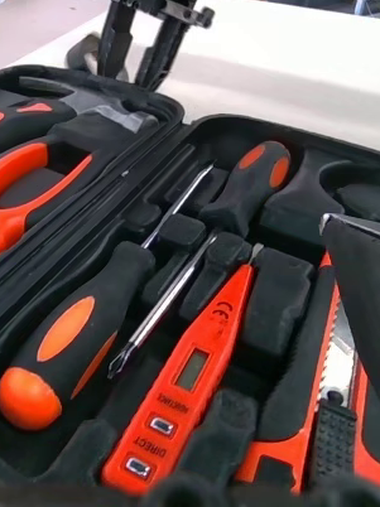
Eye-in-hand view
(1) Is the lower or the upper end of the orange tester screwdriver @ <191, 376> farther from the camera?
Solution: the upper end
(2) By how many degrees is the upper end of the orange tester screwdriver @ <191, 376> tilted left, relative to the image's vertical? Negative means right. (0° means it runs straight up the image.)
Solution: -29
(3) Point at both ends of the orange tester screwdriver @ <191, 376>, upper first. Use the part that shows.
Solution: <251, 265> and <124, 497>
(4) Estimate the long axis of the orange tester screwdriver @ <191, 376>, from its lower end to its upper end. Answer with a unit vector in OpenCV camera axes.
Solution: x=0.39, y=-0.54, z=0.75
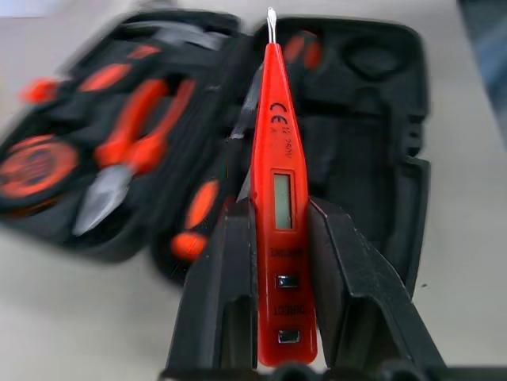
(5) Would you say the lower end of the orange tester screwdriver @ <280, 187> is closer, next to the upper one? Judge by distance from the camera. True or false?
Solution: true
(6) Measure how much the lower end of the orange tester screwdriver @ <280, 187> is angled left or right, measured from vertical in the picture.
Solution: right by 3°
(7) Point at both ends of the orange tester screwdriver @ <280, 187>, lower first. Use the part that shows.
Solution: <288, 366> and <271, 8>
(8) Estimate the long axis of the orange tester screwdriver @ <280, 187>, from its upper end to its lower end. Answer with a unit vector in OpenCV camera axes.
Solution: x=0.01, y=0.91, z=-0.41
